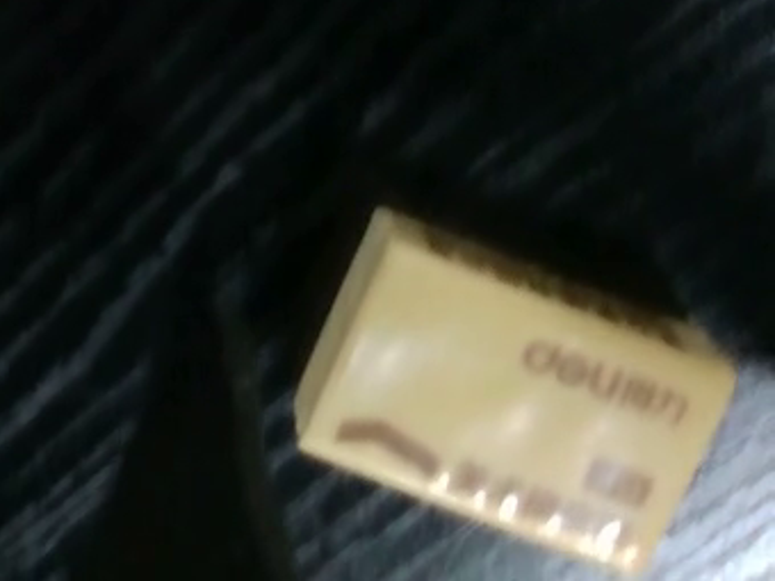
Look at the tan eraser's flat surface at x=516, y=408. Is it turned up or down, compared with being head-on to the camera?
down
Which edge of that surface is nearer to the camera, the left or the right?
left
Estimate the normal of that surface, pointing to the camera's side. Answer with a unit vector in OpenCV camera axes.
x=0.12, y=0.28, z=-0.95
